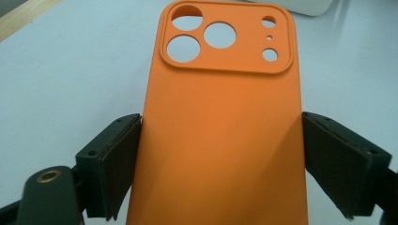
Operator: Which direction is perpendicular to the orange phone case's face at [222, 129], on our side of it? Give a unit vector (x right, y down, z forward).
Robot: x=-0.02, y=-0.28, z=-0.96
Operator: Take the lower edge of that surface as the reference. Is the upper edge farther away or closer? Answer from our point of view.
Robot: farther away
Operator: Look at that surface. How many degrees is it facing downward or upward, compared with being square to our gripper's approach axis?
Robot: upward by 34°
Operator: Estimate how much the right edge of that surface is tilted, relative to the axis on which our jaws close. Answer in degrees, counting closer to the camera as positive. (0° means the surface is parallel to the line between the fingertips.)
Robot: 1
